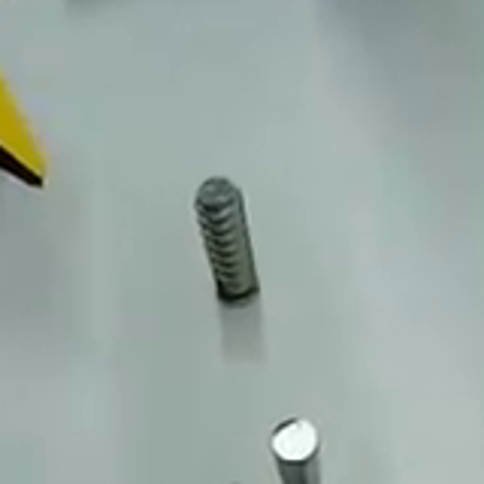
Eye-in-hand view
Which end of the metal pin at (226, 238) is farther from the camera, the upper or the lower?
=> lower
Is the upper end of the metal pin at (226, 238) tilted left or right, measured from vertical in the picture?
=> left
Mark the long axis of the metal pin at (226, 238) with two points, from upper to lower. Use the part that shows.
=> (211, 178) and (241, 299)
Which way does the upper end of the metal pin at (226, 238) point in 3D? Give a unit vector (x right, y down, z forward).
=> [-0.15, -0.65, -0.74]
